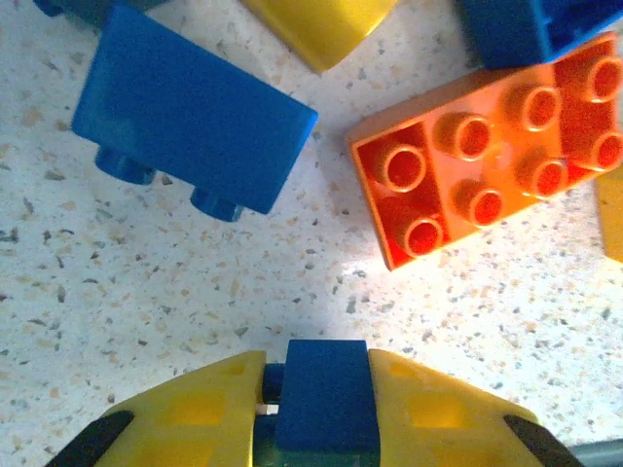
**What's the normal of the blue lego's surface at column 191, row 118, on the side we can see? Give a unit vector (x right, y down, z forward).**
x=0.23, y=0.32, z=-0.92

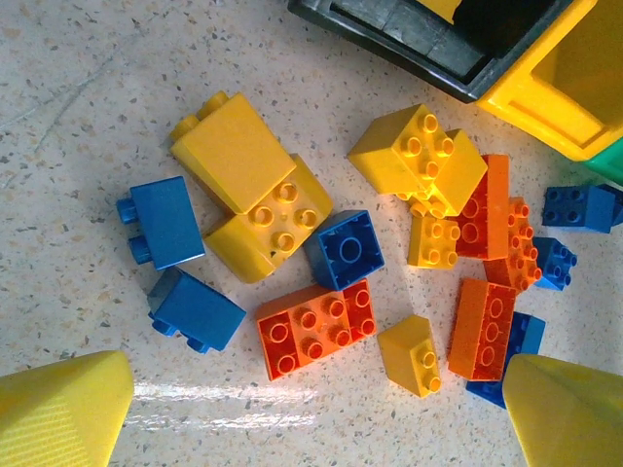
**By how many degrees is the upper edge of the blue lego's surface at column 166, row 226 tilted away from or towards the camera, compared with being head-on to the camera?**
1° towards

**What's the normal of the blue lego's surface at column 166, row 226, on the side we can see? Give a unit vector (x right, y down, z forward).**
x=0.47, y=0.04, z=-0.88

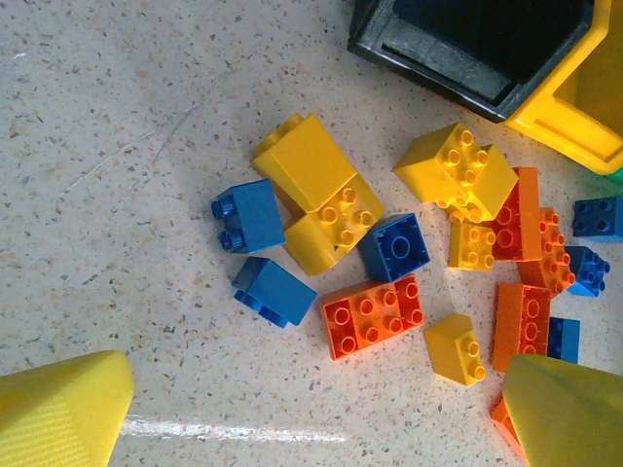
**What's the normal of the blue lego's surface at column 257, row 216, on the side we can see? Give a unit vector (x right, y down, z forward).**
x=0.41, y=-0.04, z=-0.91

